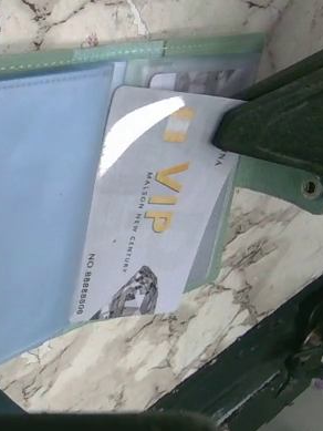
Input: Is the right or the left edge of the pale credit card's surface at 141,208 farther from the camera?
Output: The right edge
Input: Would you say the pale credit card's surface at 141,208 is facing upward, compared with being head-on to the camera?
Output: Nope
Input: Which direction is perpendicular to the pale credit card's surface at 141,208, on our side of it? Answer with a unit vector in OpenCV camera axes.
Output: [0.71, 0.34, -0.62]
